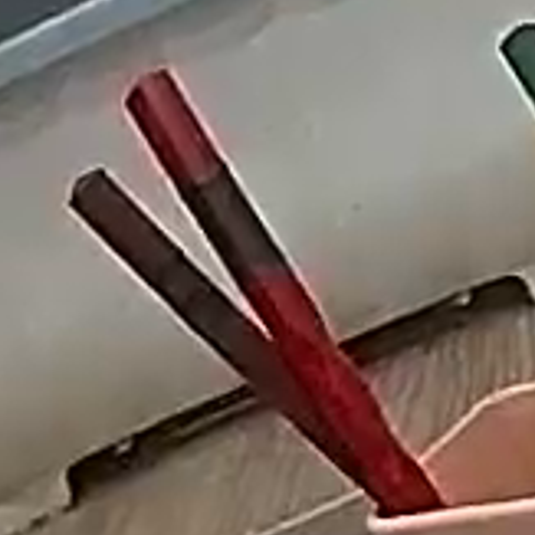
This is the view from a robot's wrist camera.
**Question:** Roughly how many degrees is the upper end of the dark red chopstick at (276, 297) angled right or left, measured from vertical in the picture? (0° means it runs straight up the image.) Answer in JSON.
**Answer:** {"direction": "left", "degrees": 32}

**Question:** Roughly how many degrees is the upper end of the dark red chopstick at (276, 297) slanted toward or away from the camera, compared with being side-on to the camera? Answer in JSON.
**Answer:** {"direction": "away", "degrees": 1}

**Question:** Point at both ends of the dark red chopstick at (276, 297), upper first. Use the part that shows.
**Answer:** (143, 73) and (419, 519)

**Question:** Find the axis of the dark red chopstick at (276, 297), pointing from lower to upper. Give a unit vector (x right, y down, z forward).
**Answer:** [-0.57, -0.82, 0.03]

